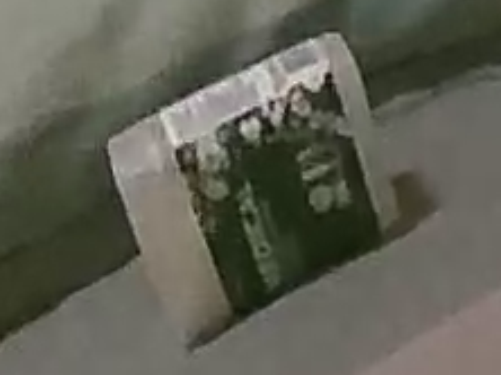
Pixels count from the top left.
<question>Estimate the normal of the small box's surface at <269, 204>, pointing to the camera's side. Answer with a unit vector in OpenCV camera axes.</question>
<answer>[0.13, 0.28, -0.95]</answer>
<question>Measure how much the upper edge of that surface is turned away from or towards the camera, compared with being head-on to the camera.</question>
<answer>17° towards</answer>
